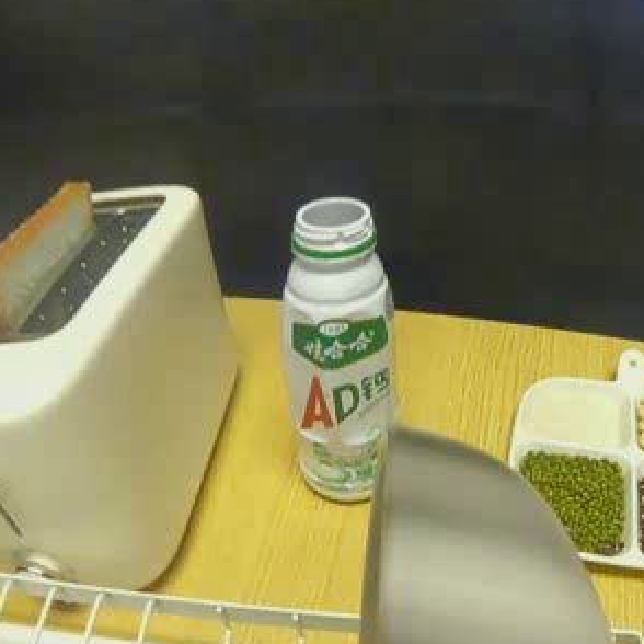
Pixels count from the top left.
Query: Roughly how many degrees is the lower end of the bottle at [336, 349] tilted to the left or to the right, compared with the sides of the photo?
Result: 3 degrees right
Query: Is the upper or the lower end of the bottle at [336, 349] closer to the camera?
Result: upper
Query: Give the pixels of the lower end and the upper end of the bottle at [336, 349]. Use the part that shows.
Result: [349, 501] and [332, 197]
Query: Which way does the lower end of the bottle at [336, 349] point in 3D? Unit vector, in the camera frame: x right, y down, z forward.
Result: [0.06, 0.88, 0.47]
